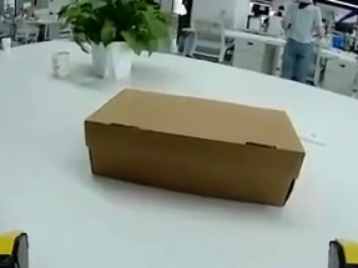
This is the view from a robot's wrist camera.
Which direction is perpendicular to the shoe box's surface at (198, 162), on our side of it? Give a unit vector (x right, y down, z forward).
(-0.19, 0.44, -0.88)

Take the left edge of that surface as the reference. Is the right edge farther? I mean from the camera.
nope

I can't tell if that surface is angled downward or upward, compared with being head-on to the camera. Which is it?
down

